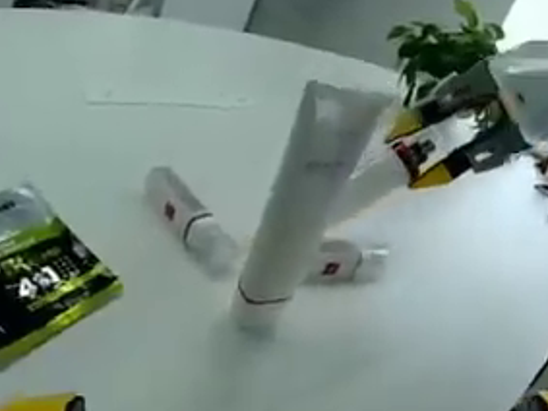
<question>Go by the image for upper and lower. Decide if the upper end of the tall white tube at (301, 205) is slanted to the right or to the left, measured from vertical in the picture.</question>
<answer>to the right</answer>
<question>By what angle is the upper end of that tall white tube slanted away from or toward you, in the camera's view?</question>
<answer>toward me by 32°</answer>
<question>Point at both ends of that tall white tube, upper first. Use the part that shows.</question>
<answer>(353, 80) and (251, 330)</answer>
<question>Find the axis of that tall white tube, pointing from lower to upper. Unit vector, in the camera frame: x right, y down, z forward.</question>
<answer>x=0.30, y=-0.81, z=-0.50</answer>
